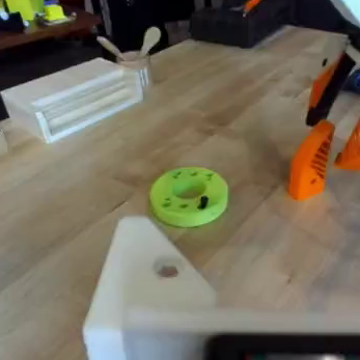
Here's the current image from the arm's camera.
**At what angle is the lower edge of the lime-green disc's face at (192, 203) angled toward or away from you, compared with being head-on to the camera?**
49 degrees toward

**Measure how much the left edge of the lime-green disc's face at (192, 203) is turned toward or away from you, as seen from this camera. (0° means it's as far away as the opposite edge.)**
8 degrees away

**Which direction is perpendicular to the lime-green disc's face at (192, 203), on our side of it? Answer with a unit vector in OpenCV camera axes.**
x=-0.11, y=-0.79, z=-0.60

